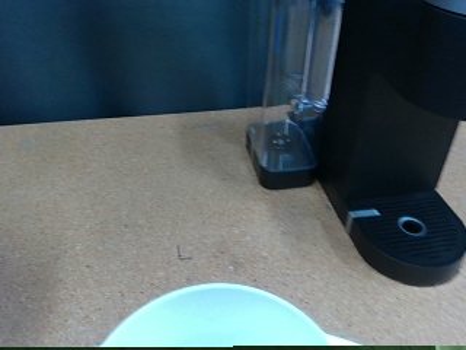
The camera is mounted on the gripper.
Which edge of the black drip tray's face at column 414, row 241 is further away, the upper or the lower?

upper

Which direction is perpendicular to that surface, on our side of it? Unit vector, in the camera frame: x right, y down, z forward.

x=0.01, y=-0.78, z=-0.63

